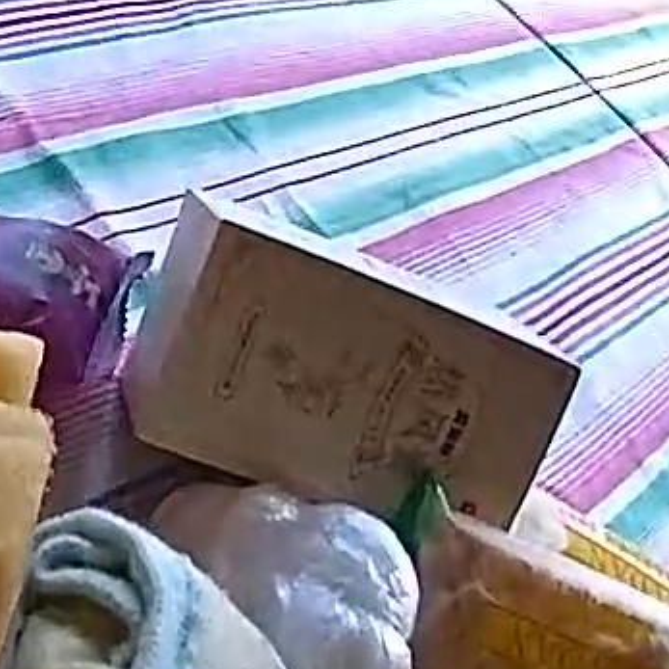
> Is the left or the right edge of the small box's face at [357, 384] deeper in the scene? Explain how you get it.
Normal (right, down, forward): [0.27, 0.22, -0.94]
Result: right
